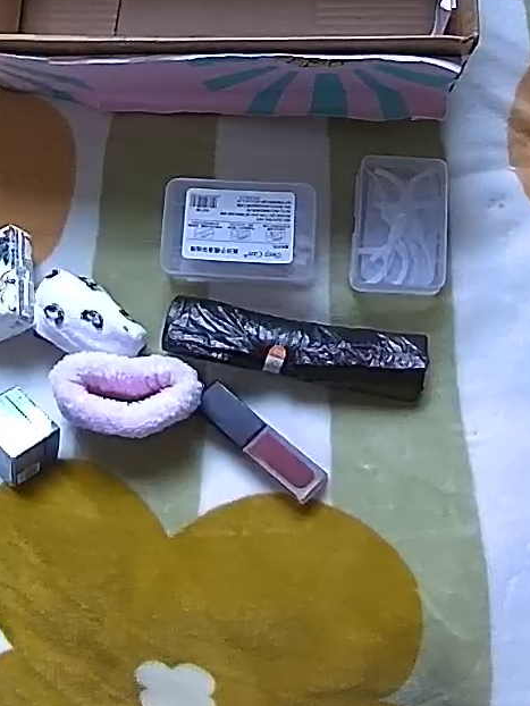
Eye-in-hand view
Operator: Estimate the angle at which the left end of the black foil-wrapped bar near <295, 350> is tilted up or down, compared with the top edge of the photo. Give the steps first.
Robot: Ends: left <162, 321>; right <430, 370>
Result: Up by 10°
